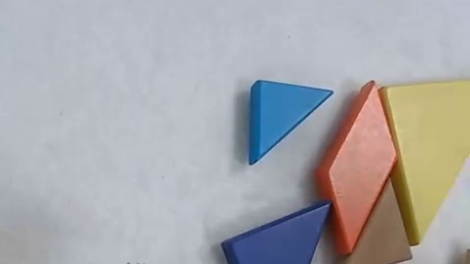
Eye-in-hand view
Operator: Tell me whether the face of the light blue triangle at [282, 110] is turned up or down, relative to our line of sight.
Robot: Up.
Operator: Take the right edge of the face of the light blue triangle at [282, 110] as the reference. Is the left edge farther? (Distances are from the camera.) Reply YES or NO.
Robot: NO
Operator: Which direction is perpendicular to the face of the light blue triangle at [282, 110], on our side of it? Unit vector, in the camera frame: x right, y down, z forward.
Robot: [0.37, -0.26, -0.89]
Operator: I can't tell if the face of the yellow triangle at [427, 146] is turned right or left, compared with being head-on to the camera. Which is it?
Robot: Right.
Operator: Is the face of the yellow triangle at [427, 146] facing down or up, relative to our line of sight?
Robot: Up.
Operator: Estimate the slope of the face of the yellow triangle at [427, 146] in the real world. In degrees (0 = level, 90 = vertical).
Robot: 2°.
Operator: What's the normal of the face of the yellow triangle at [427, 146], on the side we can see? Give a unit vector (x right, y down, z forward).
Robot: [0.36, -0.27, -0.89]
